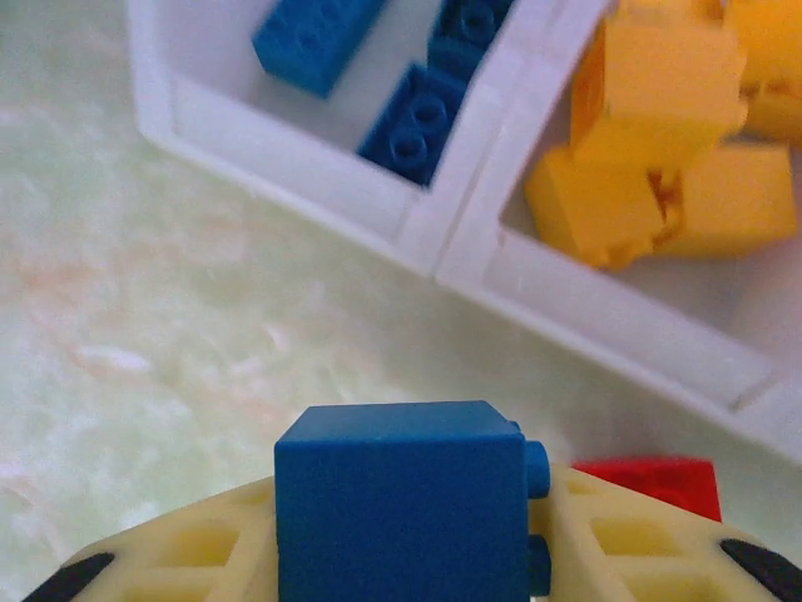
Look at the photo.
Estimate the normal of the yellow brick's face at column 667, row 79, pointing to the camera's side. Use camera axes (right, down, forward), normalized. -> (-0.01, -0.17, -0.98)
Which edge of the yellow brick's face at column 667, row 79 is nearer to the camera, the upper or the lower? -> lower
